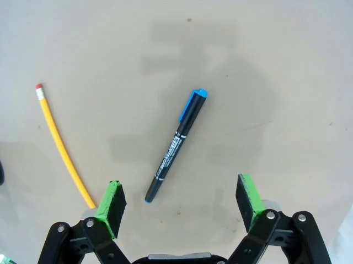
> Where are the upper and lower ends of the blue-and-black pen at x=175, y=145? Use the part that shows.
x=202, y=89 and x=147, y=202
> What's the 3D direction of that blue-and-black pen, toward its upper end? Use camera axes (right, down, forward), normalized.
(0.42, -0.87, -0.28)
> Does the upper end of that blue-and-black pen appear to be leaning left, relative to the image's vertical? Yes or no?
No
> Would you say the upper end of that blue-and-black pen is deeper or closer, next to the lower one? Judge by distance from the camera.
Closer
